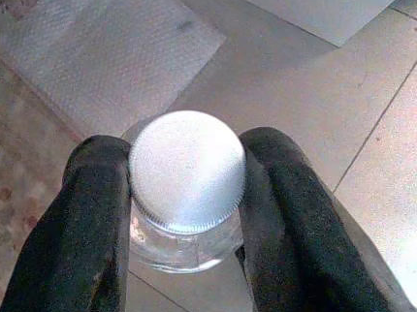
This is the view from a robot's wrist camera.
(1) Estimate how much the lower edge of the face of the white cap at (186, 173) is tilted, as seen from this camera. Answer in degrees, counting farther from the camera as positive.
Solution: 2
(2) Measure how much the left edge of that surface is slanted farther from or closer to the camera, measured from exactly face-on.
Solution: 3 degrees farther
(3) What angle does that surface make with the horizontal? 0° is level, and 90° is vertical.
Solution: 7 degrees
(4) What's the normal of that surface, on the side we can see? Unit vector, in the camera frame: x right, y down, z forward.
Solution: x=0.01, y=0.00, z=-1.00
